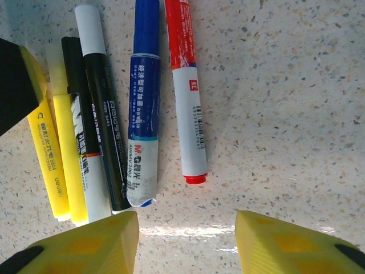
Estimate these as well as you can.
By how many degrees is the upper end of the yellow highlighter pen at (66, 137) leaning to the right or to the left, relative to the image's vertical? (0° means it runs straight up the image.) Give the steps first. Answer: Ends: upper (53, 43); lower (80, 225)
Result: Left by 8°.
